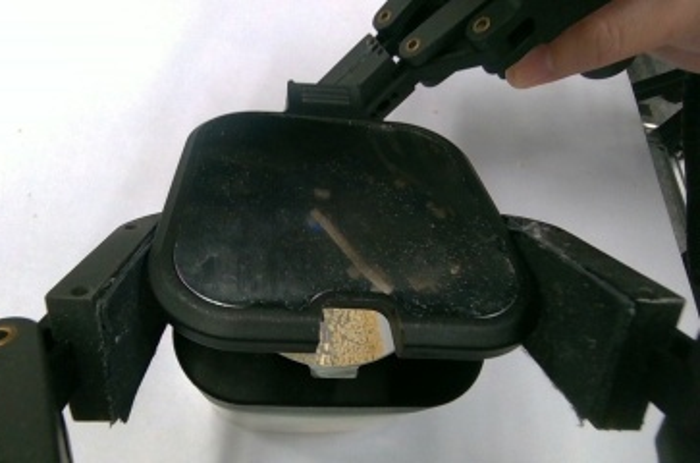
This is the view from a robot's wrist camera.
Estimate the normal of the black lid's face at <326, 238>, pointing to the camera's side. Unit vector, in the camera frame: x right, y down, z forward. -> x=0.19, y=-0.61, z=-0.77
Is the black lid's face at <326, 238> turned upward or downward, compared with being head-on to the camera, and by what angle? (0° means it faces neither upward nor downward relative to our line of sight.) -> upward by 37°
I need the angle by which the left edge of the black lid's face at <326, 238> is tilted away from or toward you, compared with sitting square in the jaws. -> toward me by 4°
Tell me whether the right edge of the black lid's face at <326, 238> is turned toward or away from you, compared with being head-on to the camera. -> away from me
